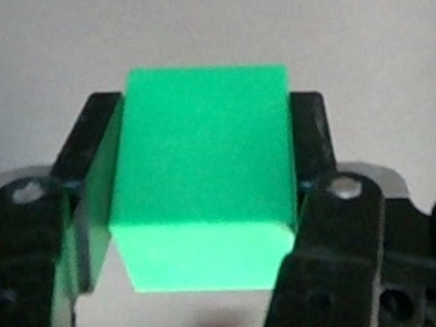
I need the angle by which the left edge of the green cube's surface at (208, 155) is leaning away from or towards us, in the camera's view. away by 5 degrees
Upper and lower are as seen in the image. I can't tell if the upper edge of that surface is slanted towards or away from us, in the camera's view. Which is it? away
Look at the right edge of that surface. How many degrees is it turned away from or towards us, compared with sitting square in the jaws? towards by 1 degree
